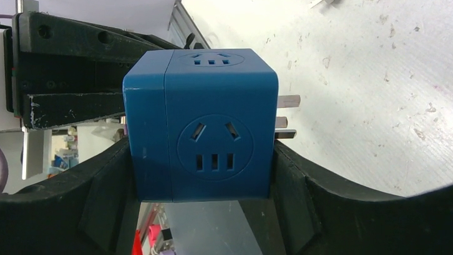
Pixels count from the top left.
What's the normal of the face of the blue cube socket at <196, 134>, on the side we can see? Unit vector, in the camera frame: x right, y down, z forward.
(0.10, 0.40, -0.91)
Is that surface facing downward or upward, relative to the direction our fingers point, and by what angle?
31° up
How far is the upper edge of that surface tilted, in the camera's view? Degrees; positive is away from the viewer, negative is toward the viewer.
-25
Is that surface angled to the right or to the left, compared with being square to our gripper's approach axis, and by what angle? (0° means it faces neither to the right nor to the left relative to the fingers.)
2° right
